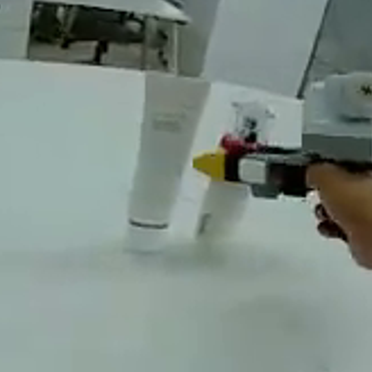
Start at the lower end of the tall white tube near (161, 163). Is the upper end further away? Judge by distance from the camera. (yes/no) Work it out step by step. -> Ends: upper (180, 76); lower (142, 250)
Axis, lower to upper (right, down, forward): x=0.22, y=-0.88, z=-0.41
Result: No
